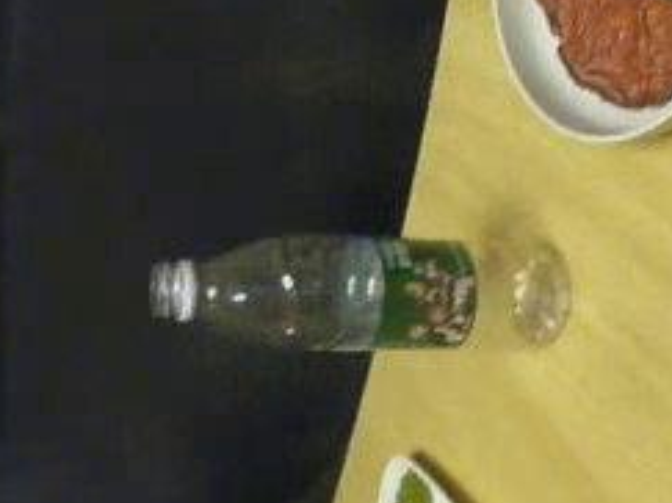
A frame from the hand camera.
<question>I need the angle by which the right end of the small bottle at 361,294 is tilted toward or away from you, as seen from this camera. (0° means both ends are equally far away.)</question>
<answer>15 degrees away</answer>
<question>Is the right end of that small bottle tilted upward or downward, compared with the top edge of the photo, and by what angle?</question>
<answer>1 degree down</answer>
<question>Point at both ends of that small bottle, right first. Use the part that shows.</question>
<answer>568,300 and 153,291</answer>
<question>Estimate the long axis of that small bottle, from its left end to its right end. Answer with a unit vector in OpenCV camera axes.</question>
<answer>[0.97, 0.03, 0.22]</answer>
